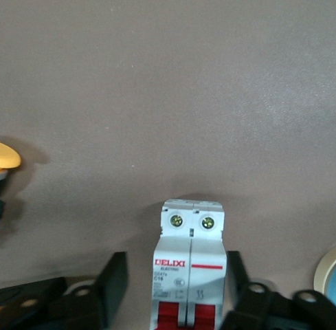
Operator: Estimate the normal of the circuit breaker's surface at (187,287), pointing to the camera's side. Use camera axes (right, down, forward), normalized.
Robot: x=-0.12, y=-0.03, z=-0.99
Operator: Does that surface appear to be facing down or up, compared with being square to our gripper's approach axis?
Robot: Up.
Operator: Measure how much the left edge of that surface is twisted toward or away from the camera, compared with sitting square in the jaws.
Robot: Away by 2°.
